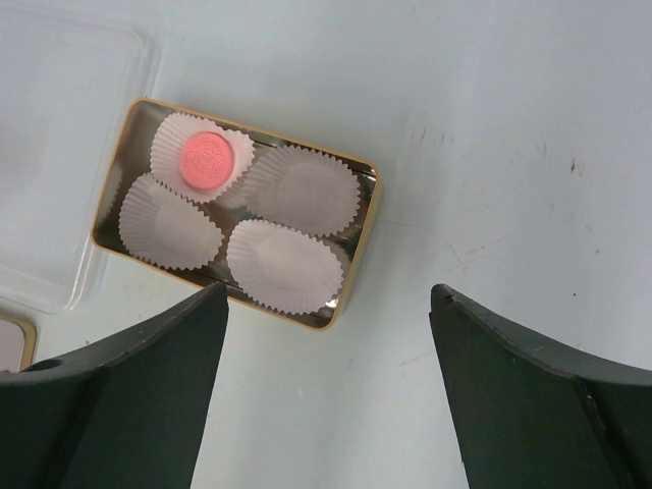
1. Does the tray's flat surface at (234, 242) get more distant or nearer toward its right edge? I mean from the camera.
nearer
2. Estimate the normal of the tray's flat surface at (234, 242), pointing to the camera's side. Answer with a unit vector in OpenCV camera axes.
x=-0.24, y=-0.02, z=-0.97
